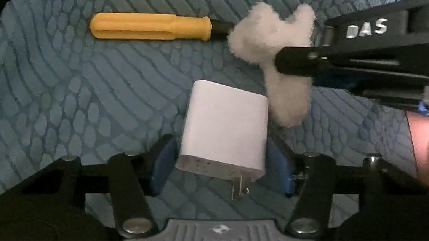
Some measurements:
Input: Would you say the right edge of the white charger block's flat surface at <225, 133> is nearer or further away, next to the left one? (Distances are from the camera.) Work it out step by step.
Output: Normal (right, down, forward): (0.24, -0.44, -0.86)
Result: further away
